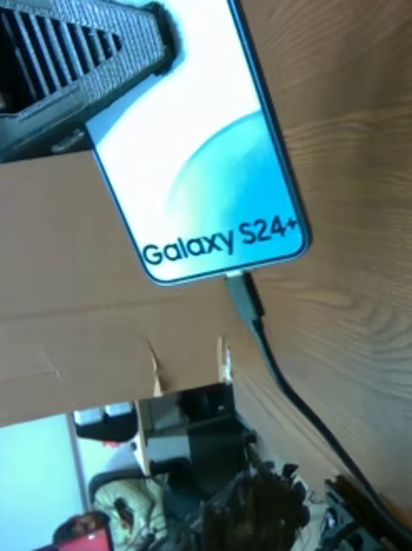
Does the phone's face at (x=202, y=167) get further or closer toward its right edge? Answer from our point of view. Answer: Closer
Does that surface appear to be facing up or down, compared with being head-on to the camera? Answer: Down
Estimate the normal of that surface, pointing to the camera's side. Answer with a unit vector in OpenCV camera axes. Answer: x=-0.47, y=0.32, z=-0.82
